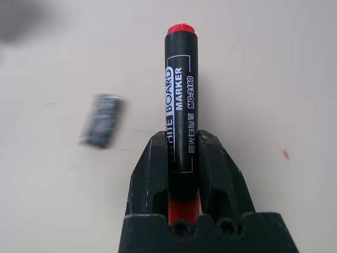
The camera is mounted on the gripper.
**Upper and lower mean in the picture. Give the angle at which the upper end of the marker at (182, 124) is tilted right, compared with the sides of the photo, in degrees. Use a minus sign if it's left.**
-1

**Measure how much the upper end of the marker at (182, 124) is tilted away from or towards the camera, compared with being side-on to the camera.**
5° away from the camera

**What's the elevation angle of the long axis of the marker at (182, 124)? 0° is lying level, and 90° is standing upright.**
7°

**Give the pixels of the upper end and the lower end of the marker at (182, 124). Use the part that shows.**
(180, 24) and (184, 225)

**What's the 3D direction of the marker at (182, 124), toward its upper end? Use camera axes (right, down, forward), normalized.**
[-0.01, -1.00, 0.07]

